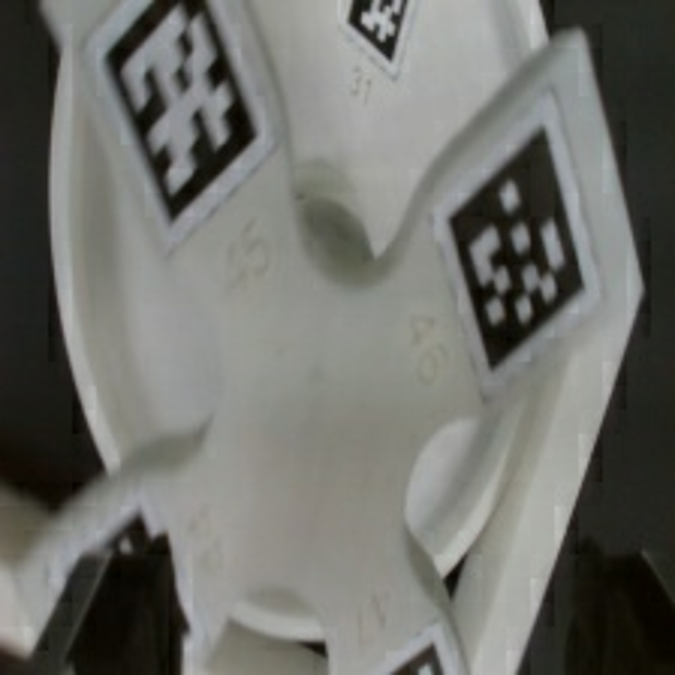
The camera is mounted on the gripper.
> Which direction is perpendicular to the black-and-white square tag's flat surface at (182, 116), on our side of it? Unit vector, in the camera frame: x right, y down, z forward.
x=0.02, y=0.29, z=-0.96
